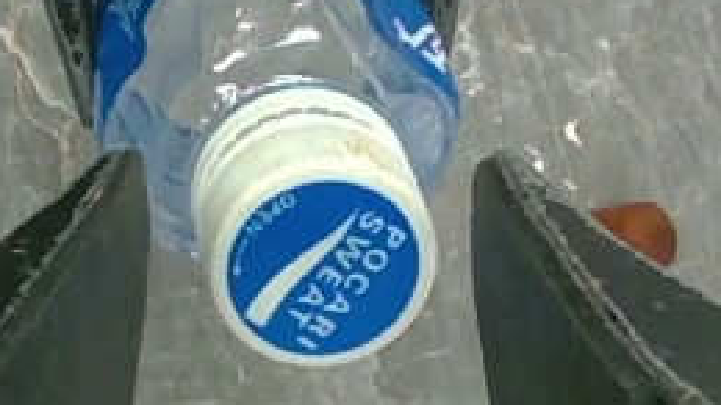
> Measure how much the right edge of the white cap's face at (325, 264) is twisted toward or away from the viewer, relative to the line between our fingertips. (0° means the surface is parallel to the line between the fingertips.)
away by 10 degrees
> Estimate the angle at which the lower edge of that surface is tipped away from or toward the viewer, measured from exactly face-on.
away by 27 degrees
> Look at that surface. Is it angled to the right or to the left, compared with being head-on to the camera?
right
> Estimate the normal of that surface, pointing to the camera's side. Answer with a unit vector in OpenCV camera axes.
[0.20, 0.40, -0.89]
